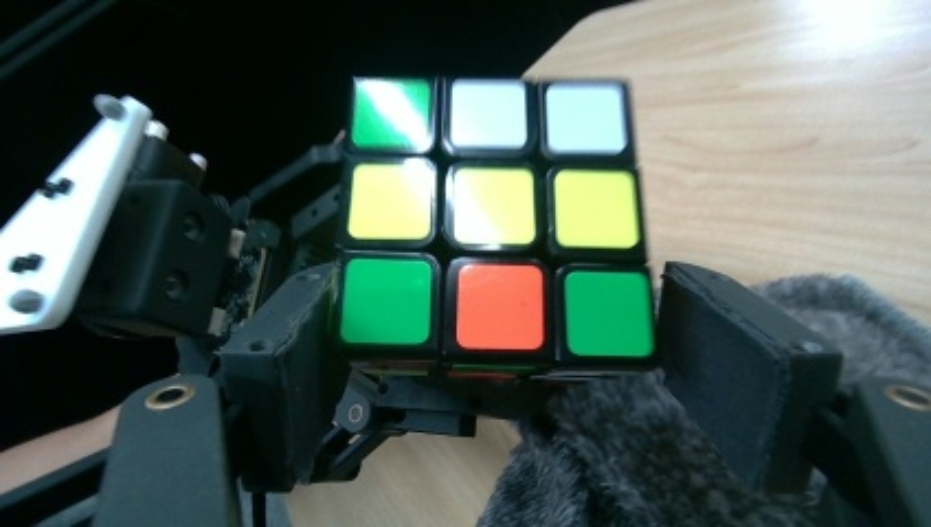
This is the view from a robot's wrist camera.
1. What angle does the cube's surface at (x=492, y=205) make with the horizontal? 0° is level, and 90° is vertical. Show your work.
Normal (right, down, forward): x=0.03, y=-0.32, z=-0.95
Up: x=-0.53, y=-0.67, z=-0.52
Result: 46°
